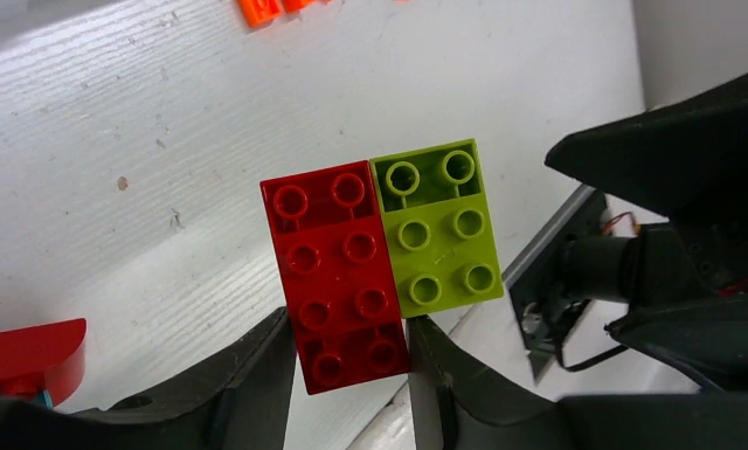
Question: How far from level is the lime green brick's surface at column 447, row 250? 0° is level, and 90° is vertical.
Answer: 38°

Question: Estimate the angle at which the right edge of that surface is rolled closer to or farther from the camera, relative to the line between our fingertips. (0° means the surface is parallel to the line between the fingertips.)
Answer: Farther from the camera by 3°

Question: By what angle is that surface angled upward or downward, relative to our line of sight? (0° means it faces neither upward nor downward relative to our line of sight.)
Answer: Downward by 4°

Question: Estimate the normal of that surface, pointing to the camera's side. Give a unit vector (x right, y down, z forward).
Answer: (0.04, 0.01, -1.00)

